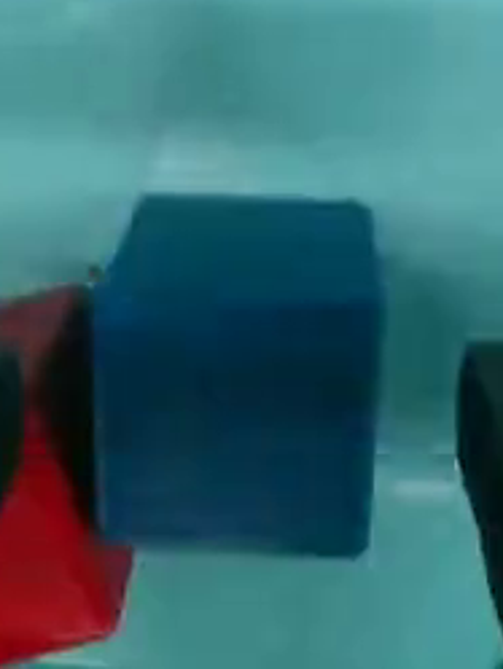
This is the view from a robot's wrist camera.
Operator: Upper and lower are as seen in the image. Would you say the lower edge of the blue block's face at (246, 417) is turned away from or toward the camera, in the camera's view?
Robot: Away.
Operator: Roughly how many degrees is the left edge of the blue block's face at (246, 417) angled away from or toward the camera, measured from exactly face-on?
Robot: 4 deg away.
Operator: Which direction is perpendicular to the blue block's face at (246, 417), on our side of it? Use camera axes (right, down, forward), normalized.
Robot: (-0.06, 0.49, -0.87)
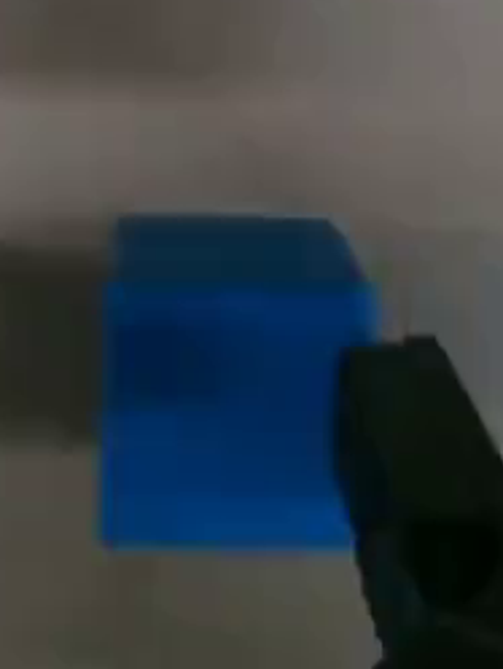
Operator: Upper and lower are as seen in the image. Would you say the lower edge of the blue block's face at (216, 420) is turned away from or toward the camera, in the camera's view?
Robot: Away.
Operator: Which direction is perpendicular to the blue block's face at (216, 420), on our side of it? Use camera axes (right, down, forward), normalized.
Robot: (0.09, 0.33, -0.94)
